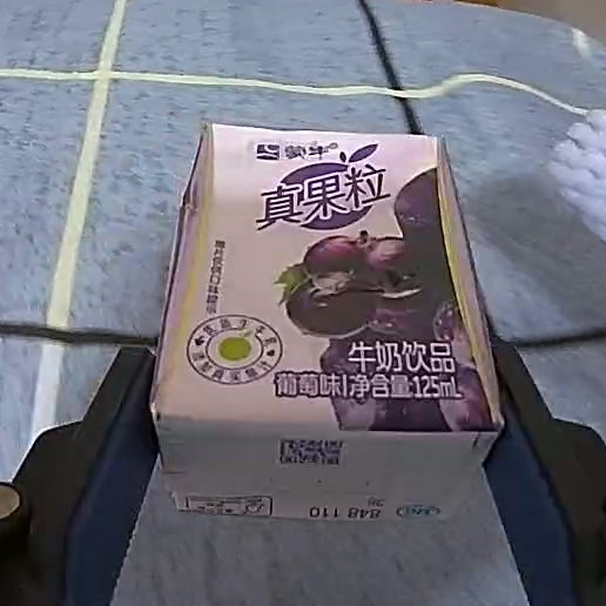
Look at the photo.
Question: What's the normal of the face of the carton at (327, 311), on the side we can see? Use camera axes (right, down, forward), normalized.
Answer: x=0.07, y=-0.65, z=-0.76

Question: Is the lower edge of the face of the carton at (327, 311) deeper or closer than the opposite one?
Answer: closer

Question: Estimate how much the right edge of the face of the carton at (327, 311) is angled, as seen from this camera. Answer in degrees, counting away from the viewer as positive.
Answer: 7

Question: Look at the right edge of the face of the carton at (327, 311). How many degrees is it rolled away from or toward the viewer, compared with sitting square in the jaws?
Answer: 4° away

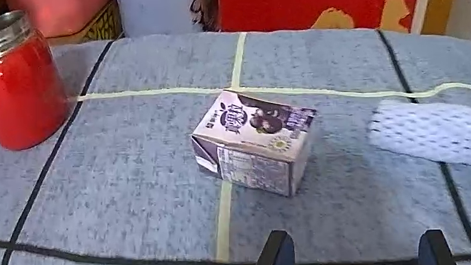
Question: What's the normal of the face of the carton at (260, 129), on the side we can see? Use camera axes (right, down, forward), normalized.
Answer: x=-0.13, y=-0.70, z=-0.70

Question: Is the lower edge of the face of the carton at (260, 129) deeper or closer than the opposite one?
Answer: closer

